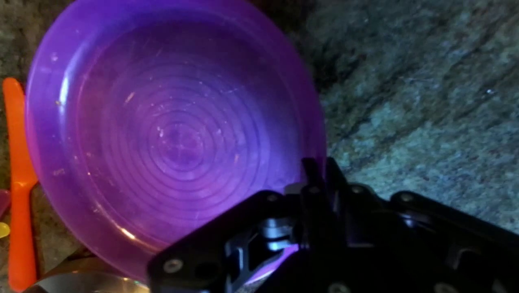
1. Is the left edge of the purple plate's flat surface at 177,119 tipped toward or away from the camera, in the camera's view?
Away.
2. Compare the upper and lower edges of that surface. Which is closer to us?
Upper.
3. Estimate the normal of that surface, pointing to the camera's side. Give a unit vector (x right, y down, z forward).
[-0.21, 0.27, -0.94]
